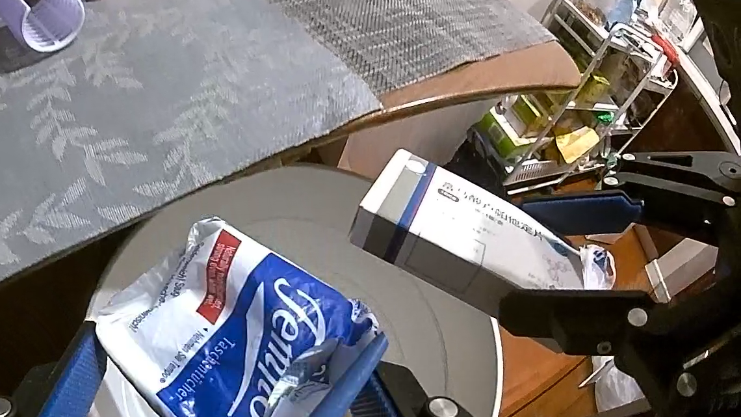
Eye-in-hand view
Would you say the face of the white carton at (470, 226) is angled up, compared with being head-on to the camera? Yes
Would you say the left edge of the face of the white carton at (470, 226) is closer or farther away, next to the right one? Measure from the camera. Closer
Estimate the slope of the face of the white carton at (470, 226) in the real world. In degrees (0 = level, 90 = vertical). 16 deg
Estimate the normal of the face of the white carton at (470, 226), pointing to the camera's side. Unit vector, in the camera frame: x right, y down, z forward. (0.26, -0.76, -0.60)
